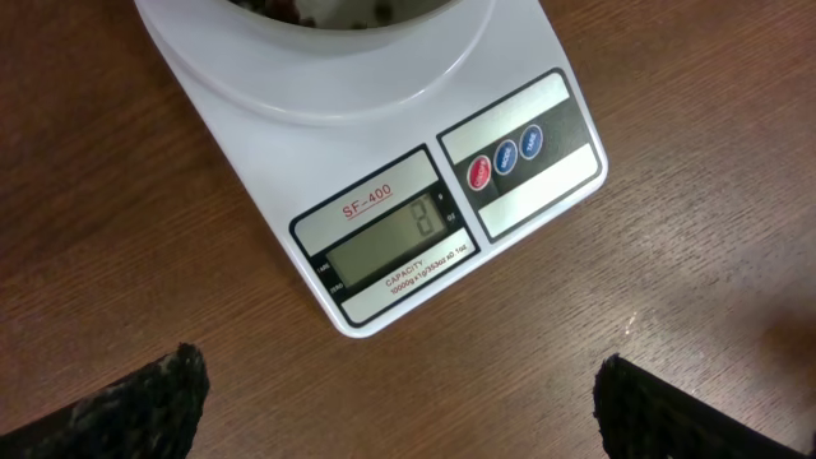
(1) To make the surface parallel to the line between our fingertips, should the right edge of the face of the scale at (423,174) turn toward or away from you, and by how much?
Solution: Turn it 13° toward me
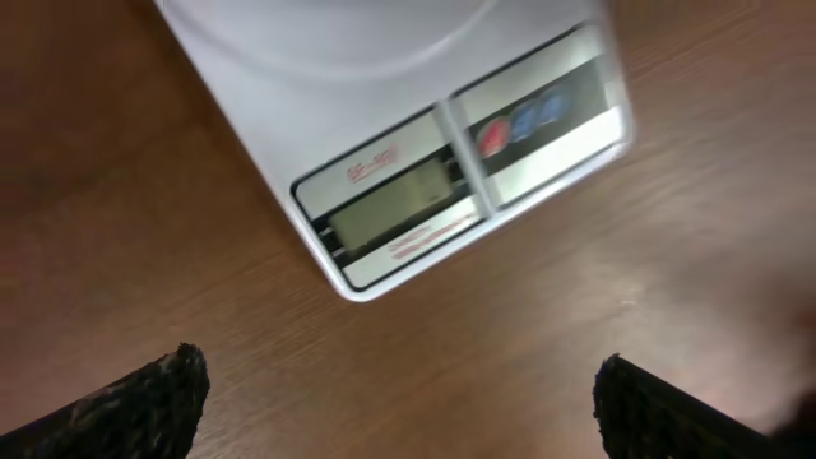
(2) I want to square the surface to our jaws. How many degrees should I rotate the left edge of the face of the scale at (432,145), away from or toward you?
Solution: Turn it 13° away from me
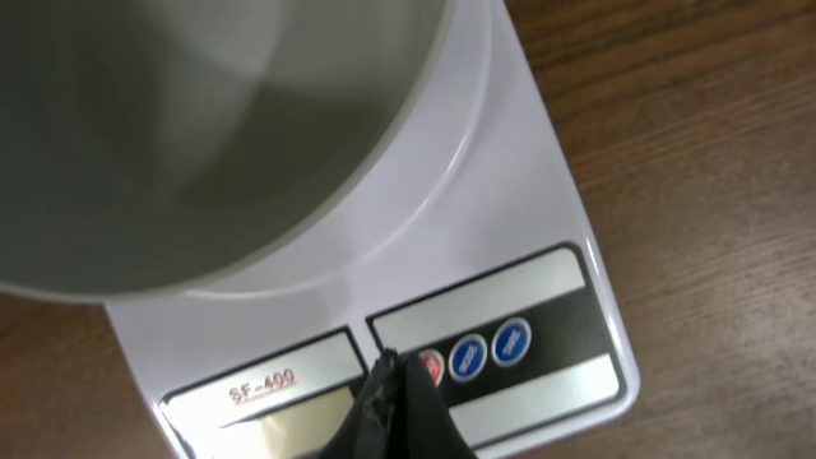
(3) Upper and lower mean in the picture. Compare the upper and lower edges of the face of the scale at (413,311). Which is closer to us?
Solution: Upper
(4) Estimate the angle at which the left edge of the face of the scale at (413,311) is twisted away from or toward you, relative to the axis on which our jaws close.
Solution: 2° away
